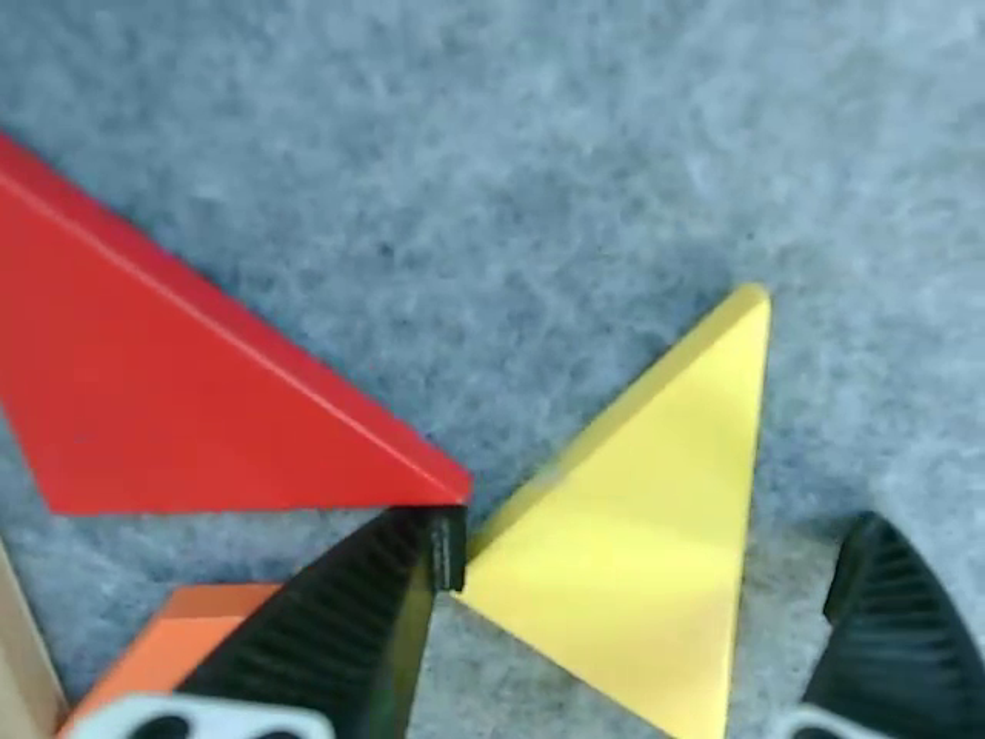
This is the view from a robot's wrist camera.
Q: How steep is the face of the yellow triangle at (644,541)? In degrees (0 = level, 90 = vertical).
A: 1°
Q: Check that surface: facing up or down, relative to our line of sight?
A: Down
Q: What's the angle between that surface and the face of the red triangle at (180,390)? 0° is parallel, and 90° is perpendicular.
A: 2°
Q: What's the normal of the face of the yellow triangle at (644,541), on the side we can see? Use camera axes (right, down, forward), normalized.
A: x=-0.05, y=0.43, z=-0.90
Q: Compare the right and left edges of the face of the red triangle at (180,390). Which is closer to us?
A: Right
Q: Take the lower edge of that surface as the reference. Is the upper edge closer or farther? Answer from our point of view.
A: Closer
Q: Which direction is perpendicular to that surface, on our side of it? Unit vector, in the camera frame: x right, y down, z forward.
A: x=-0.09, y=0.44, z=-0.89
